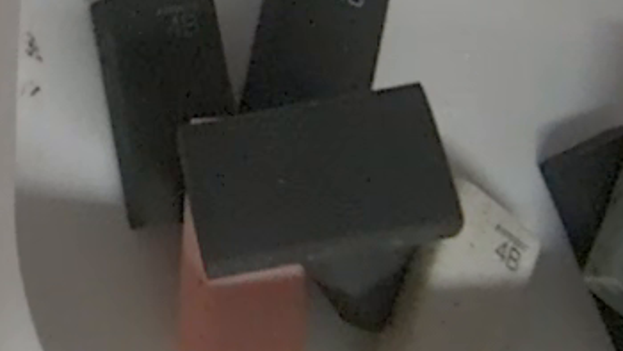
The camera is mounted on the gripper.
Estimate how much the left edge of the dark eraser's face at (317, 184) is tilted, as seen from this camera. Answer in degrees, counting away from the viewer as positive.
-10

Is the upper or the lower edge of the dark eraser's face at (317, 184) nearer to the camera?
Lower

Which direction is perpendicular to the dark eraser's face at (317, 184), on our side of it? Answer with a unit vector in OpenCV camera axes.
(0.16, -0.21, -0.97)

